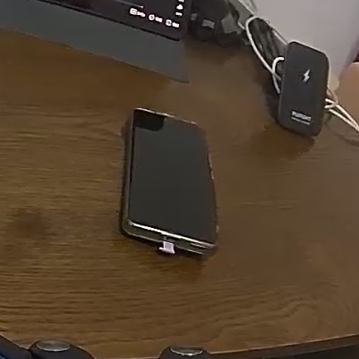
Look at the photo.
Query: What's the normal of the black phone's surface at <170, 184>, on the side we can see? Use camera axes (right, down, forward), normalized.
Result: (0.32, -0.78, -0.53)
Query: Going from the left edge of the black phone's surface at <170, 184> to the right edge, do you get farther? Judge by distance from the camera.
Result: Yes.
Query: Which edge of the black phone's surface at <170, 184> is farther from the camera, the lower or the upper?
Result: Upper.
